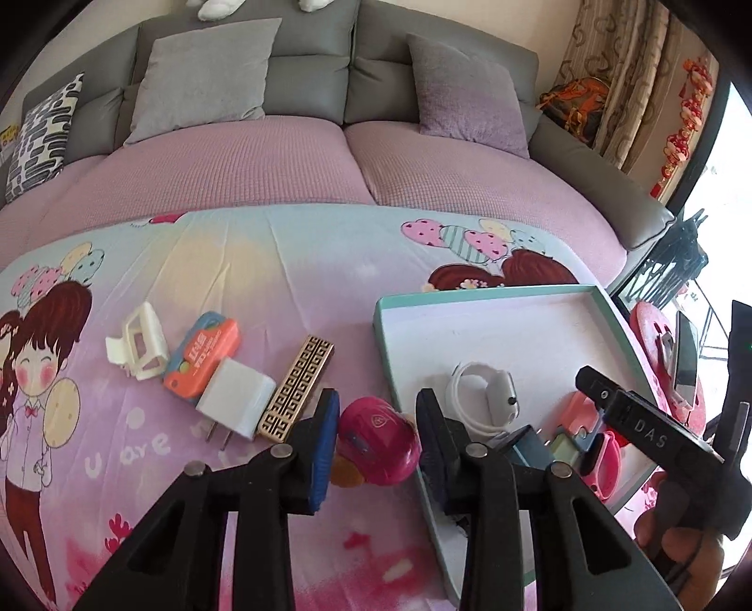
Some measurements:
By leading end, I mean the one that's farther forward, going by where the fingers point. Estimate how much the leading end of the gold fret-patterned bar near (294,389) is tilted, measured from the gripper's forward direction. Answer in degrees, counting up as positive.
37
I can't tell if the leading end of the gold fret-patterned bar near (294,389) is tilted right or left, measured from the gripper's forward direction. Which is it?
right
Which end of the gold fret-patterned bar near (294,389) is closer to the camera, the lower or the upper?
the lower end
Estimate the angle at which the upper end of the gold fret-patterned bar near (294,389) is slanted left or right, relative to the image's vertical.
right by 28 degrees
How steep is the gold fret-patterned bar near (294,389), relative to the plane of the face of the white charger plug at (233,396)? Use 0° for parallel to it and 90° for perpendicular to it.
3 degrees
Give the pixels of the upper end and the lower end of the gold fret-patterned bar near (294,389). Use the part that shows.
(322,338) and (268,440)
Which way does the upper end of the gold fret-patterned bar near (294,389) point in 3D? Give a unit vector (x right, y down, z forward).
[0.33, -0.71, 0.62]
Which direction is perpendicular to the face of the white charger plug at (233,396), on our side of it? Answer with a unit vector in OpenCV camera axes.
[0.19, -0.55, -0.81]
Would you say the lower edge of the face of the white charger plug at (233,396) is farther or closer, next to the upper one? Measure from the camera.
closer
